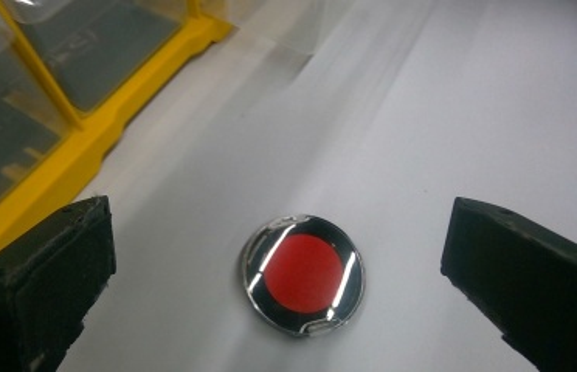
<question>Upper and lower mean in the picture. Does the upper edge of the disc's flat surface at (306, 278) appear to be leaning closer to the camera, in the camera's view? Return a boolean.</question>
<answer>False</answer>
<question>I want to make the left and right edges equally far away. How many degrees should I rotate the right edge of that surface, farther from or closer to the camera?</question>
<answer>Turn it closer to the camera by 8 degrees</answer>
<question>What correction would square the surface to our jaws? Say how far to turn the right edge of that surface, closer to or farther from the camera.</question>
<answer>Turn it farther from the camera by 1 degree</answer>
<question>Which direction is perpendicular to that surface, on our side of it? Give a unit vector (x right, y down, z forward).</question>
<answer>x=0.08, y=-0.49, z=-0.87</answer>
